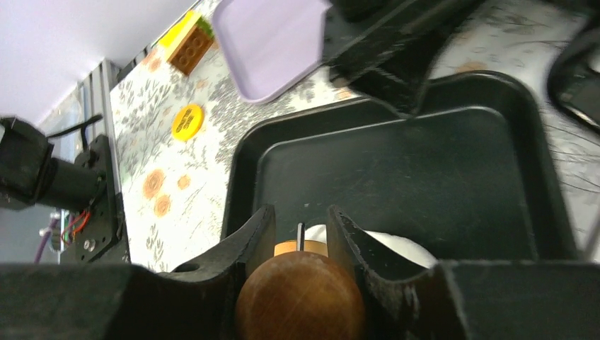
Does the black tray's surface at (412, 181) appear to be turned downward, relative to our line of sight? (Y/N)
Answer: N
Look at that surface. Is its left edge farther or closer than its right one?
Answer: farther
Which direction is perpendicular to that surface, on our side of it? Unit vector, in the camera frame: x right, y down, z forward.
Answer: x=-0.47, y=-0.36, z=-0.81
